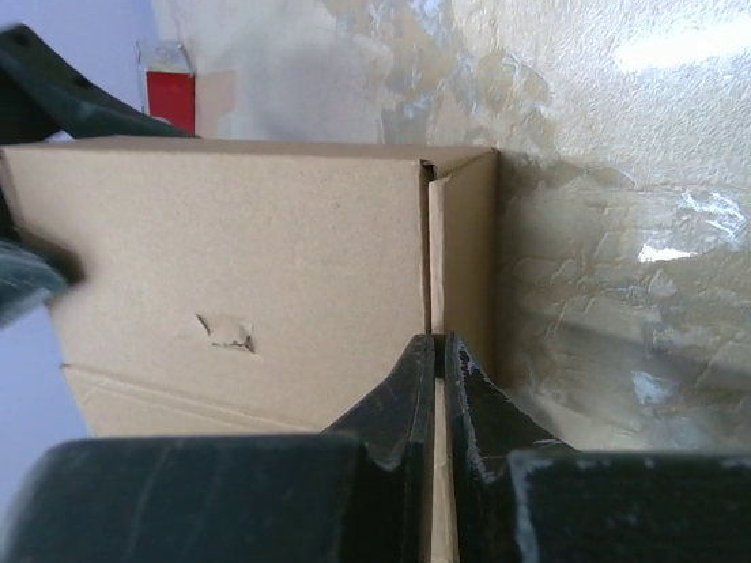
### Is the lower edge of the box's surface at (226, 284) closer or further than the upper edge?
Further.

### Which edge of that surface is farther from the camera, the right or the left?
Left.

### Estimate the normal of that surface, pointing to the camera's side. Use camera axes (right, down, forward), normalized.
[-0.48, 0.34, -0.81]

